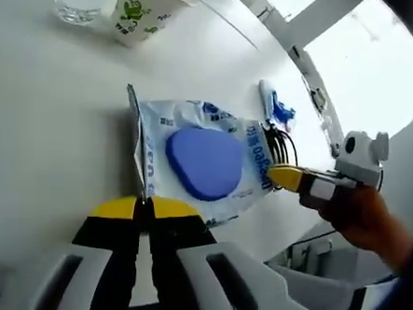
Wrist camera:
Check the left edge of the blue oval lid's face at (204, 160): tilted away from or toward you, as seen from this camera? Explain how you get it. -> Normal (right, down, forward): x=0.70, y=-0.27, z=-0.67
Result: Toward
